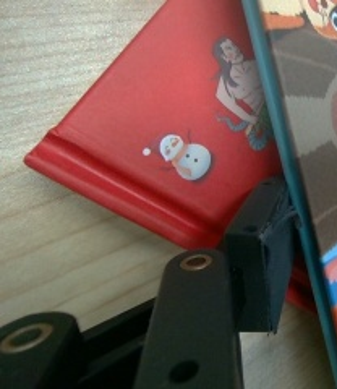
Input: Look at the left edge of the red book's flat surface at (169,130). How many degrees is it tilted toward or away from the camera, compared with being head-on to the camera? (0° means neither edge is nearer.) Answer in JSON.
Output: {"direction": "toward", "degrees": 6}
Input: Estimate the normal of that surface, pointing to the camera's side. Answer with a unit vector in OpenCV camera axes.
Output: [0.10, 0.04, -0.99]
